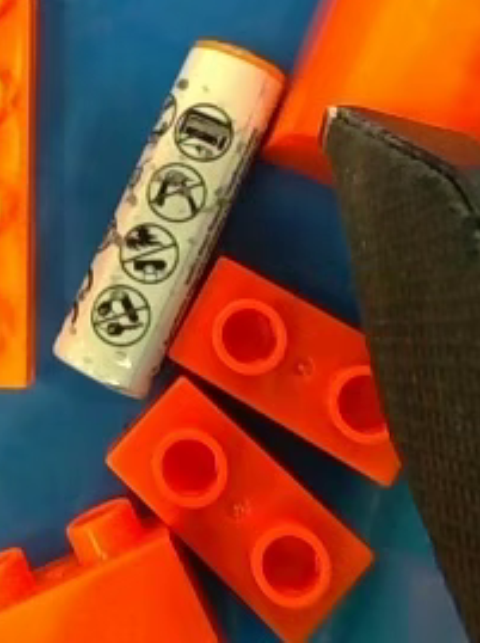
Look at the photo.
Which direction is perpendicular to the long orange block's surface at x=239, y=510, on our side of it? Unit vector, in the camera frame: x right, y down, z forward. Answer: [0.09, 0.03, -1.00]
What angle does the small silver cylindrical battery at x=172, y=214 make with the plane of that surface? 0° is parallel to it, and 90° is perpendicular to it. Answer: 2°
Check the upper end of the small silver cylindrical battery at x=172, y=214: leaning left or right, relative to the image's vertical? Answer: right
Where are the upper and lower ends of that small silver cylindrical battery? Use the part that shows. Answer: x=243, y=50 and x=100, y=381
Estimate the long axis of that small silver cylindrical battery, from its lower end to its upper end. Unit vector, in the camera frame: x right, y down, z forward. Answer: [0.41, -0.91, -0.02]
